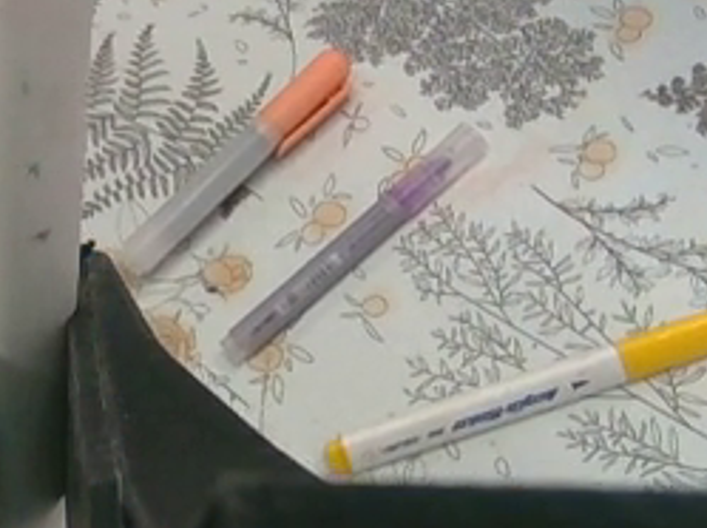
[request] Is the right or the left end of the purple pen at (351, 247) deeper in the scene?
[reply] right
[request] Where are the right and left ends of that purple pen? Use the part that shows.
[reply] (478, 135) and (227, 355)
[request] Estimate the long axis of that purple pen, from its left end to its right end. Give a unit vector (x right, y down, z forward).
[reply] [0.73, -0.66, 0.18]
